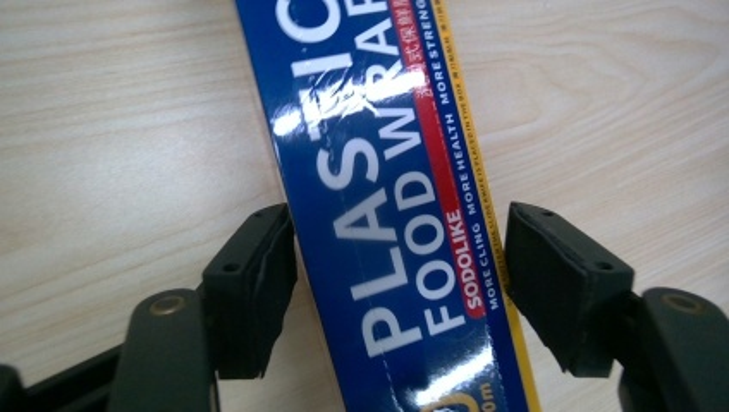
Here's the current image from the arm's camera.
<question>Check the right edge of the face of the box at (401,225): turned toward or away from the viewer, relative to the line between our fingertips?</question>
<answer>Away from the viewer</answer>
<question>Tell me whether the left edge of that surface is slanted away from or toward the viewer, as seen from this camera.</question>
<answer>Toward the viewer</answer>
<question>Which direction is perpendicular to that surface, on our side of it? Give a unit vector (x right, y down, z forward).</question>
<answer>[0.19, -0.01, -0.98]</answer>
